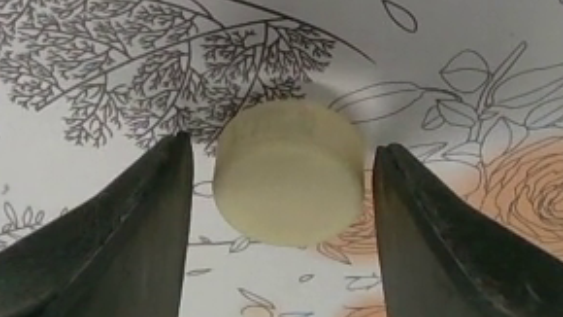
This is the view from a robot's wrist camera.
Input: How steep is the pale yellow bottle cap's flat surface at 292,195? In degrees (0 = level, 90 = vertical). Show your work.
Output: Normal (right, down, forward): x=-0.10, y=0.64, z=-0.76
Up: x=-0.05, y=0.68, z=-0.73
Result: 4°
